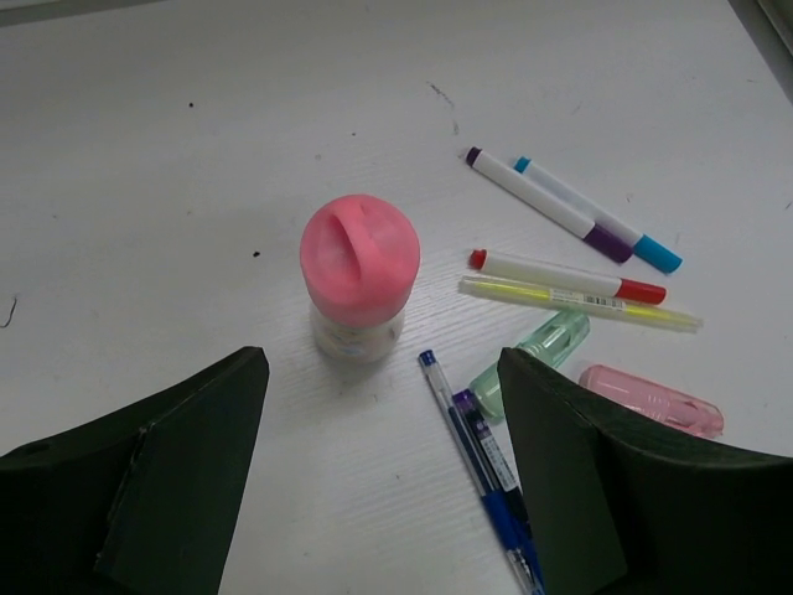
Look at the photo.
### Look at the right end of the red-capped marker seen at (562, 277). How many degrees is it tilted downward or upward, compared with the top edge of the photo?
Downward by 11 degrees.

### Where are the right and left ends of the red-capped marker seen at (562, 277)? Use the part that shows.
(665, 297) and (469, 259)

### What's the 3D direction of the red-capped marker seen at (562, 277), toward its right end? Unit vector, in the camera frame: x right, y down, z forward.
x=0.98, y=0.19, z=0.01

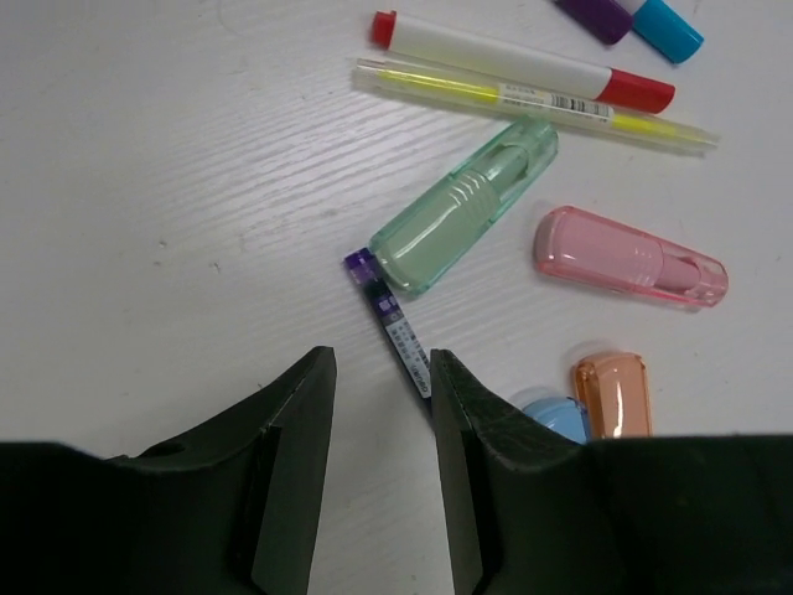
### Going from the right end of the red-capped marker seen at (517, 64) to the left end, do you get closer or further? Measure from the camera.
Closer.

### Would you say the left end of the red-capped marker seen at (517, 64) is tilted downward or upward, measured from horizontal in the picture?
Upward.

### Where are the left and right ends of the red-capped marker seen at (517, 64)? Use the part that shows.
(372, 26) and (670, 104)

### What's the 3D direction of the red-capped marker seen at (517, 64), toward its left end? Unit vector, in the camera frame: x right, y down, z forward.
x=-0.97, y=-0.15, z=-0.17

